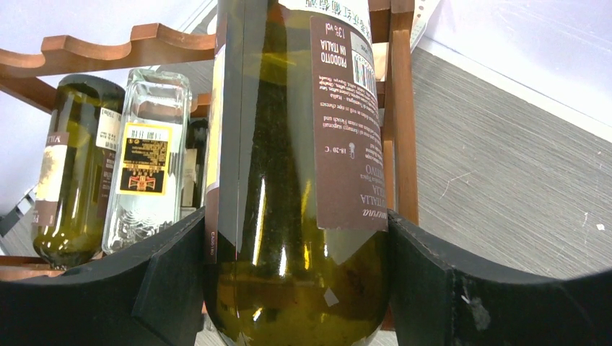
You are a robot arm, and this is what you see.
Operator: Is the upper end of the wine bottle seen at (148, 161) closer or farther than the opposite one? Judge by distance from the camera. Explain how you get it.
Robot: Ends: upper (162, 69); lower (134, 255)
Axis, lower to upper (right, down, forward): [0.04, -0.97, 0.22]
Result: Farther
